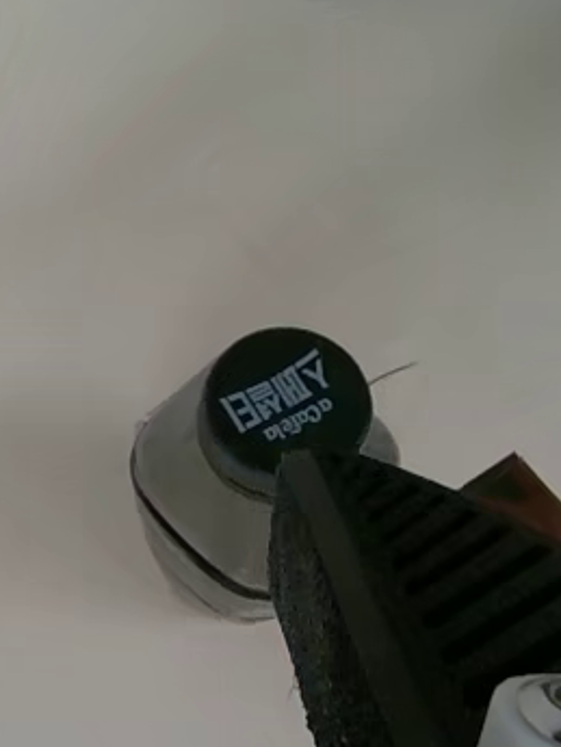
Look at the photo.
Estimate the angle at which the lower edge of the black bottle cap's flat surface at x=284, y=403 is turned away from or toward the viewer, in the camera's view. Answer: 21° toward
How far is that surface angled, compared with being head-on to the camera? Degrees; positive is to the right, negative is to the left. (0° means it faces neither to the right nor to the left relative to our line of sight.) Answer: 8
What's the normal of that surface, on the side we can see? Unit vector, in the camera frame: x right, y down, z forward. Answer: (0.12, -0.39, -0.91)
